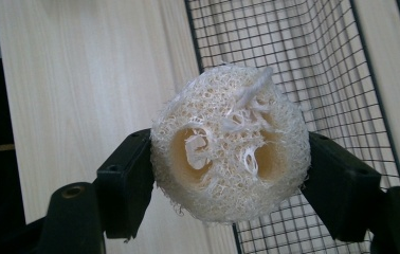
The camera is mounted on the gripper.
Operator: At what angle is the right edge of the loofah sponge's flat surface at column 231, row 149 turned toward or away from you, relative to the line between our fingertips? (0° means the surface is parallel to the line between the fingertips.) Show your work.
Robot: Normal (right, down, forward): x=-0.08, y=0.09, z=-0.99
Line between the fingertips: x=1.00, y=0.01, z=-0.01
Result: Toward by 4 degrees
